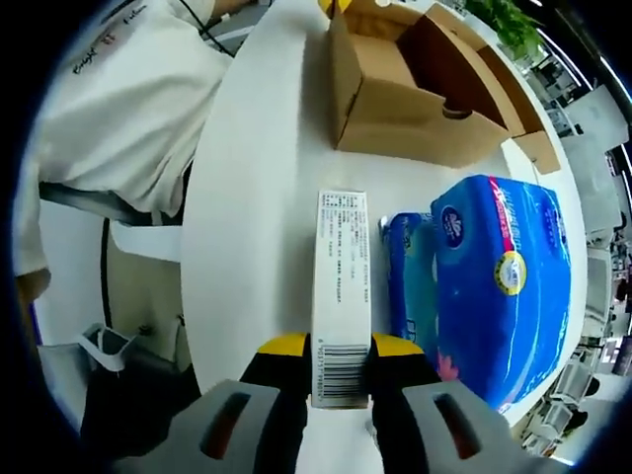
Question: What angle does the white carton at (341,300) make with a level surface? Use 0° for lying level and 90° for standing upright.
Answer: 10 deg

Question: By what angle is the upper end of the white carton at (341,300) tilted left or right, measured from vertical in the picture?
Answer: right by 1 deg

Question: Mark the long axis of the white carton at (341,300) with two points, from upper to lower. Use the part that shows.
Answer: (343,191) and (337,408)

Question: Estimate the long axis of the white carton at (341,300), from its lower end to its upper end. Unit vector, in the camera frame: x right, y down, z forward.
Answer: (0.06, -0.95, 0.32)

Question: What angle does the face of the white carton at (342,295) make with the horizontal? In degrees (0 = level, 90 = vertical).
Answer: 11 deg

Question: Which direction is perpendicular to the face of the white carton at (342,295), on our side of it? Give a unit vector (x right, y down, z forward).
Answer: (0.00, -0.32, -0.95)

